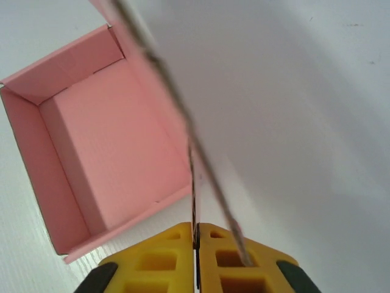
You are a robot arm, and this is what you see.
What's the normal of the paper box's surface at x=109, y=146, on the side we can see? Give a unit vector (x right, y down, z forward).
(-0.08, -0.21, -0.97)

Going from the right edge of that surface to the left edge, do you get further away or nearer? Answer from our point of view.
Further away.

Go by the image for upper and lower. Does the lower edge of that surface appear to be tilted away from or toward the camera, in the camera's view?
Toward.

